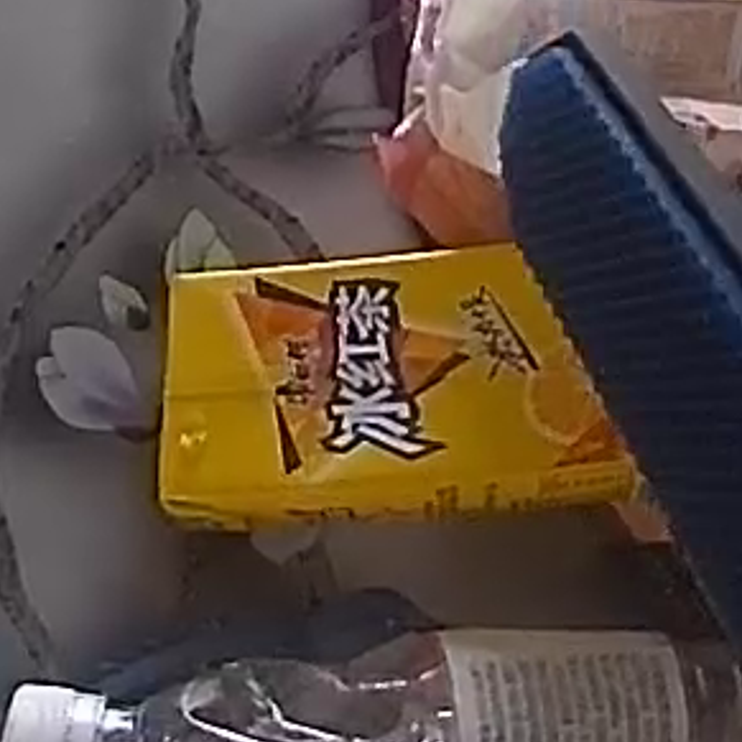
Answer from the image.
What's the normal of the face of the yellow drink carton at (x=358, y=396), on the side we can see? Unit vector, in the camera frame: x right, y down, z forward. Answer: (0.02, -0.29, -0.96)
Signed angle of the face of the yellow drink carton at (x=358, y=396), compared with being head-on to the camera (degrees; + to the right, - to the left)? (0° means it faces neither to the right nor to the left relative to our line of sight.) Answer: 1
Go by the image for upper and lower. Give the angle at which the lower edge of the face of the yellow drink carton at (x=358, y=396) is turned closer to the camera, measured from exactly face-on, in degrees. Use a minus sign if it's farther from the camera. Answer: 16
